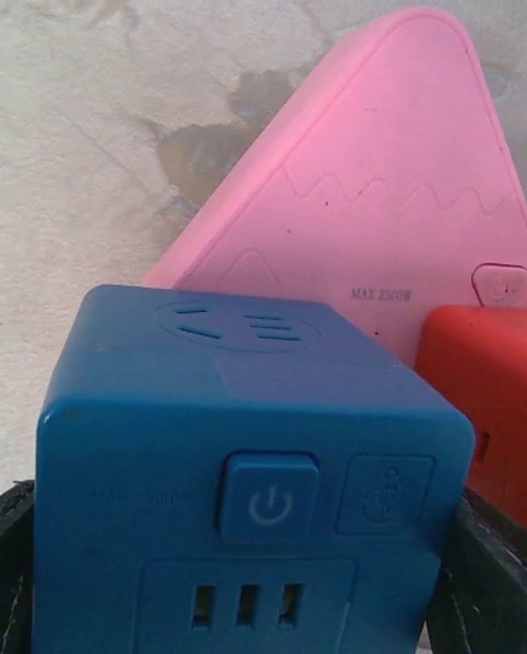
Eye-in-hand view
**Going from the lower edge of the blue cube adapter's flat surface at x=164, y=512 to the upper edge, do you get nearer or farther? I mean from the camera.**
nearer

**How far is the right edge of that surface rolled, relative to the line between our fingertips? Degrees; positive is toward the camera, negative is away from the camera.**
-10

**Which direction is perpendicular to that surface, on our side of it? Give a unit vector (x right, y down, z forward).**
(0.21, 0.23, -0.95)

